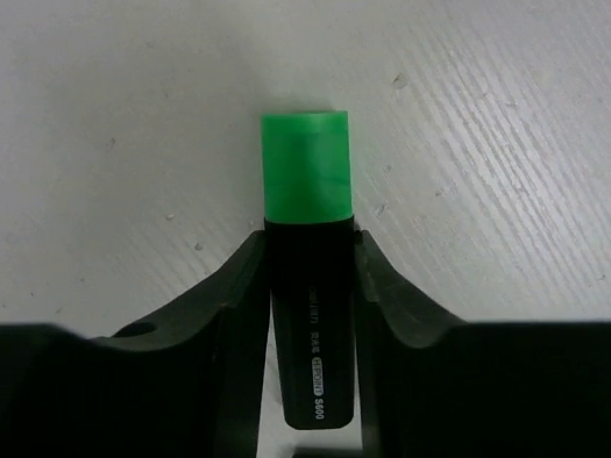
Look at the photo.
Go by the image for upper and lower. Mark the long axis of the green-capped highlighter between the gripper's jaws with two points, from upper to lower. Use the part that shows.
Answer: <302, 113> and <320, 429>
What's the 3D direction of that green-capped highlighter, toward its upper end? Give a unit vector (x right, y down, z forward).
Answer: [-0.06, -0.99, -0.14]
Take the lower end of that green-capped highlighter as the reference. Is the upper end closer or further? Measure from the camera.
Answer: closer
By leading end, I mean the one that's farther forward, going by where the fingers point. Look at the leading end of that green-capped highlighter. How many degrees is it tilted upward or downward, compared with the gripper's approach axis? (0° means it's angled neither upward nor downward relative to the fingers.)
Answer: up by 42 degrees
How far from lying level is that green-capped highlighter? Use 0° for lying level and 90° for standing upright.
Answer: 7 degrees
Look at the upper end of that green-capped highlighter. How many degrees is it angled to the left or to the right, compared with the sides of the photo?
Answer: left by 3 degrees
